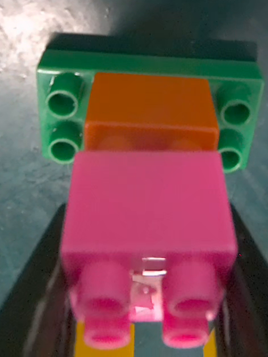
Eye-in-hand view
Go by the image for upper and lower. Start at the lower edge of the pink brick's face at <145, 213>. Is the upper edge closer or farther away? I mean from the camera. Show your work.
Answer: Normal (right, down, forward): (0.07, -0.55, -0.83)
Result: Farther away
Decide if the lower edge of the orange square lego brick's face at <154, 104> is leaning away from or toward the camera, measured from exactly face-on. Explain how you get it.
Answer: Normal (right, down, forward): (0.06, -0.70, -0.71)
Result: Toward
